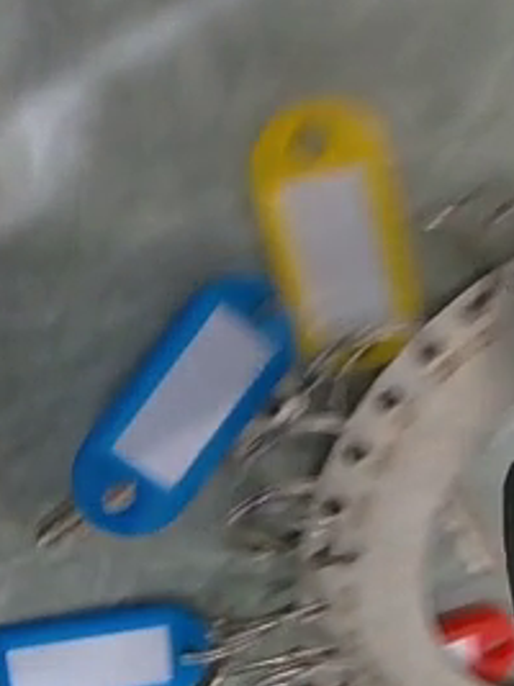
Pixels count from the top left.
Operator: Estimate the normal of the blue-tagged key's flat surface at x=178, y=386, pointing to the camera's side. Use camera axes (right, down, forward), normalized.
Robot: [0.36, 0.34, -0.87]
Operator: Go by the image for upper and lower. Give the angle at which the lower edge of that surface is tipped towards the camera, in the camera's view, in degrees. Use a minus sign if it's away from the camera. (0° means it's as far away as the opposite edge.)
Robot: -23
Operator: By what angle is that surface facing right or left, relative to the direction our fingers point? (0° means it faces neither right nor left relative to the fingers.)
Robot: right by 26°
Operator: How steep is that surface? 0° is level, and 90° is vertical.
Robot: 6°
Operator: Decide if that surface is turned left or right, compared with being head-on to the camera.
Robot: right
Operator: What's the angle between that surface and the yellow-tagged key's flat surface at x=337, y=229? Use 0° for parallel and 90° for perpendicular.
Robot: 7°
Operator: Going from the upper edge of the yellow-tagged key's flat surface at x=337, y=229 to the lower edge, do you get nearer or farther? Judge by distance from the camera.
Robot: farther
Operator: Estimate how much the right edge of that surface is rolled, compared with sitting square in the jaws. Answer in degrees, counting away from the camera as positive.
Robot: 16
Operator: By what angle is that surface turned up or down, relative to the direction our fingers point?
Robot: up by 28°
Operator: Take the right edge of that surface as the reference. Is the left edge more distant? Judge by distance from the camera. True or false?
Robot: false
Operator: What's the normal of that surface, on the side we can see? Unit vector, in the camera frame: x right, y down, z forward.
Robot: [0.25, 0.36, -0.90]
